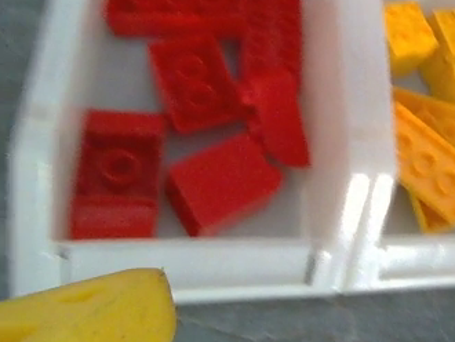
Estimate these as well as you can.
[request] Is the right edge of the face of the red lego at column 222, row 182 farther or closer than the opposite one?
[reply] farther
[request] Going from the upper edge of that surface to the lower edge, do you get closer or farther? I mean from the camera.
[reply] closer
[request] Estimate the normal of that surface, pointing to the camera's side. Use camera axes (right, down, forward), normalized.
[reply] x=0.18, y=-0.25, z=-0.95
